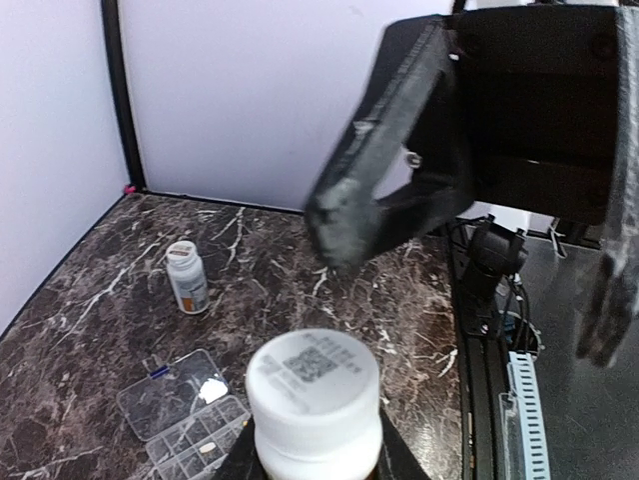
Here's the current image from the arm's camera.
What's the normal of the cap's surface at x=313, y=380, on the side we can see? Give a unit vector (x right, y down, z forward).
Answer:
(0.00, -0.92, -0.40)
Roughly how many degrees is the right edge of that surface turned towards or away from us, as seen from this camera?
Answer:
0 degrees
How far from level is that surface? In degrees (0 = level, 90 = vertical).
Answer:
16 degrees
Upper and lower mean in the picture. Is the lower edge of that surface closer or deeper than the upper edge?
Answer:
closer
